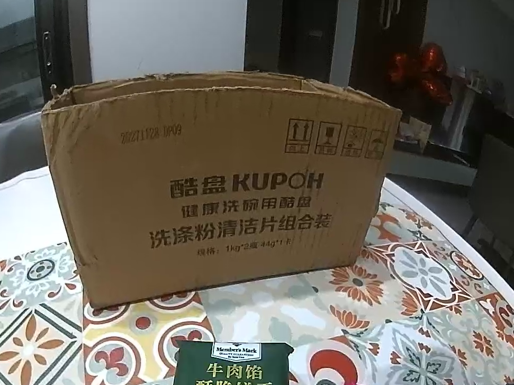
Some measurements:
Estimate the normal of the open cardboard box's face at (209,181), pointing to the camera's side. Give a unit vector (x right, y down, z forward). (0.36, 0.44, -0.82)
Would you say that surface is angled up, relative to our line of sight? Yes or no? No
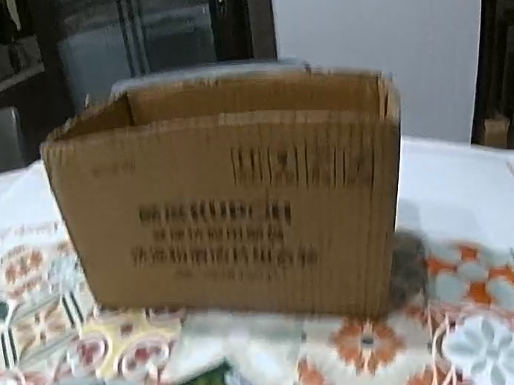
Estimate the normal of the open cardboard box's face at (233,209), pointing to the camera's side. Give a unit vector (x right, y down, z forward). (-0.20, 0.46, -0.86)
